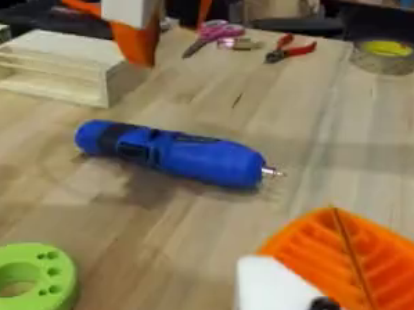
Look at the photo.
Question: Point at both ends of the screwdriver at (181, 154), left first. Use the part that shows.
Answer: (76, 131) and (282, 177)

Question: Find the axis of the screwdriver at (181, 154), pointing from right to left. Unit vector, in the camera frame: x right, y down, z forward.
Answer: x=-0.91, y=-0.20, z=0.35

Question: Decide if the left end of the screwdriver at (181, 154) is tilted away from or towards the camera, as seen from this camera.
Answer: away from the camera

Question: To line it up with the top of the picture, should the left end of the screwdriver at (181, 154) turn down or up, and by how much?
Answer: turn it down by 13 deg

